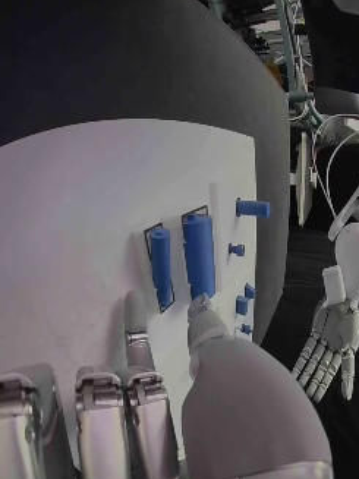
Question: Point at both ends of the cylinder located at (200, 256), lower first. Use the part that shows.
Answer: (203, 297) and (196, 214)

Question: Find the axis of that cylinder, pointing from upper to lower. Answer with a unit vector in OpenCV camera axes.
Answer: x=0.14, y=0.95, z=0.27

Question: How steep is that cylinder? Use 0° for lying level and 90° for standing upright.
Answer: 4 deg

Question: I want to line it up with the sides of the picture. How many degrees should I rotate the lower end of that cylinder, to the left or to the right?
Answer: turn it left by 5 deg

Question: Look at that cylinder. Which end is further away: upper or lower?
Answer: lower

